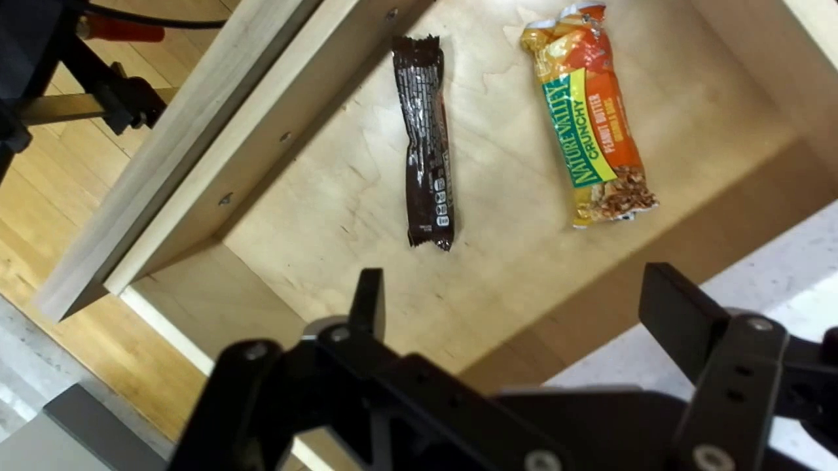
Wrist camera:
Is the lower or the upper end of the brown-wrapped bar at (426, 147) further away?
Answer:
Lower.
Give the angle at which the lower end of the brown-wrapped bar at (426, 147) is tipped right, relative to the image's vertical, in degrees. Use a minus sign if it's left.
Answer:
4
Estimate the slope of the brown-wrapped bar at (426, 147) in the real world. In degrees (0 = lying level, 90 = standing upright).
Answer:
4°.
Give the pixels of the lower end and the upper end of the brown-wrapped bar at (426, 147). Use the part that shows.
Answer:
(432, 252) and (419, 34)
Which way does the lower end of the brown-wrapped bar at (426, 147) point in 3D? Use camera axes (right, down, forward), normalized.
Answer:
[0.07, 0.91, 0.42]
